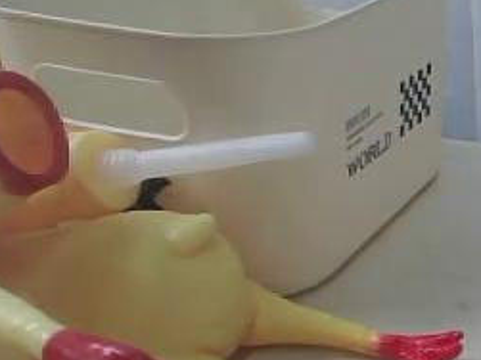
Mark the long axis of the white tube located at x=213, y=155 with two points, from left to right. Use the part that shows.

x=102, y=169 and x=315, y=142

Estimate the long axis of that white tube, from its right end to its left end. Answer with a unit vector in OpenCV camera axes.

(-0.92, 0.15, 0.36)

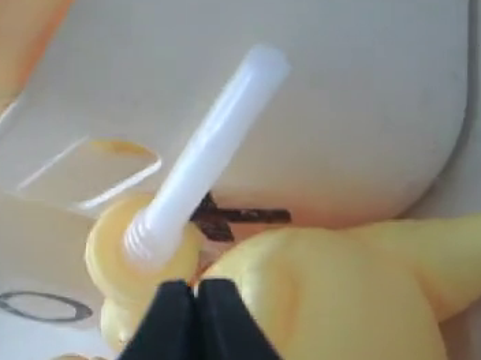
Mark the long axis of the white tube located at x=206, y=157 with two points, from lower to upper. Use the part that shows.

x=135, y=267 and x=276, y=49

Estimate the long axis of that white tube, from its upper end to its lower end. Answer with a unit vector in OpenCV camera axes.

(-0.42, 0.58, 0.69)

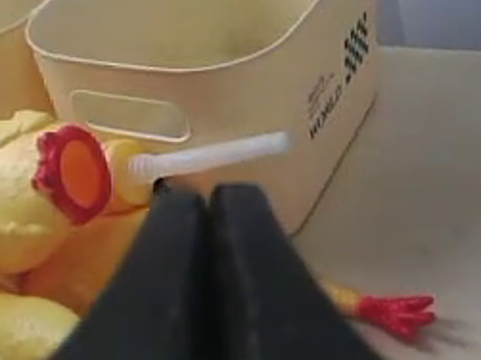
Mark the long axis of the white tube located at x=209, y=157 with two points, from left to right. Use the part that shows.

x=128, y=172 and x=289, y=141

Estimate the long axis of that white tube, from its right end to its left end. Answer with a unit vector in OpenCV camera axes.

(-0.93, 0.17, 0.33)

